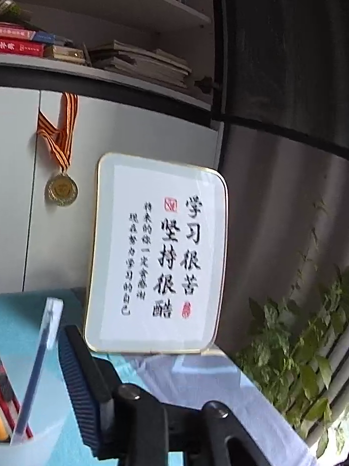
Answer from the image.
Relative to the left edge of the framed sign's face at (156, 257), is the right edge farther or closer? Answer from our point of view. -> Farther
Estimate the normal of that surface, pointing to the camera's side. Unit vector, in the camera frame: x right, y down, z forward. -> x=0.48, y=-0.07, z=-0.87
